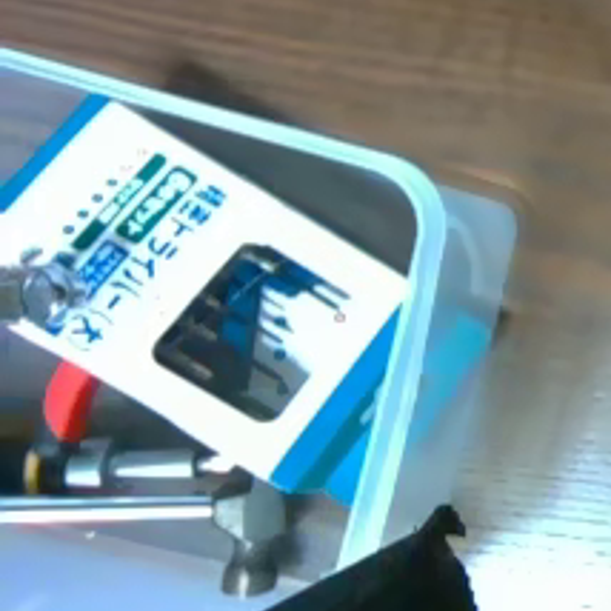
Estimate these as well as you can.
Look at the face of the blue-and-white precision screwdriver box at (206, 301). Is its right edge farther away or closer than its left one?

Closer.

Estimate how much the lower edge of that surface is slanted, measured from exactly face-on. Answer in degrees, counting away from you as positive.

-9

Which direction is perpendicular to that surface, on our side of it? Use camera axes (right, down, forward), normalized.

[-0.38, -0.14, -0.91]

